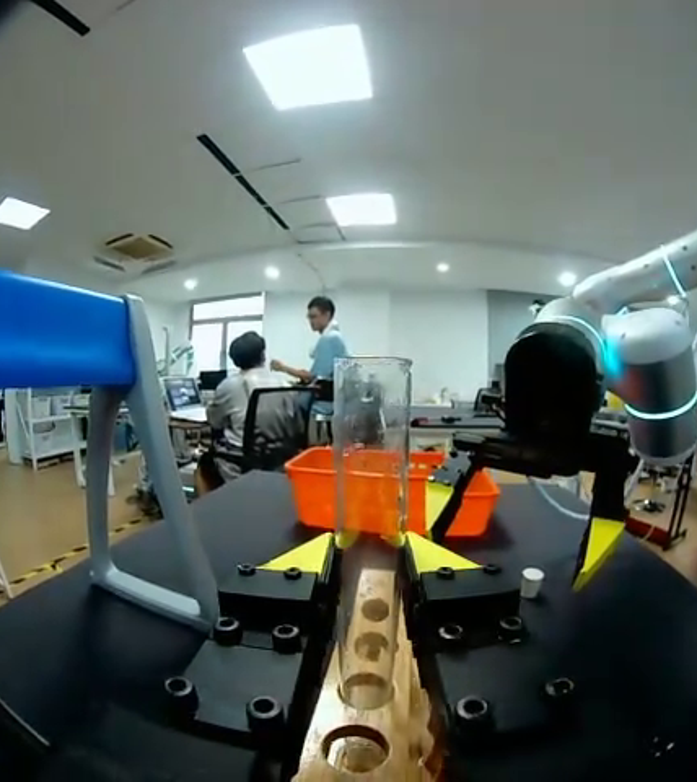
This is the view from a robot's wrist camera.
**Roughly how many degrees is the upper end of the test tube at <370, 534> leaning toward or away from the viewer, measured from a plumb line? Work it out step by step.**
Ends: upper <374, 357>; lower <366, 708>
Axis, lower to upper (right, down, forward): x=0.02, y=-1.00, z=0.04
Up: x=0.02, y=-1.00, z=-0.02
Result: 3 degrees away from the viewer

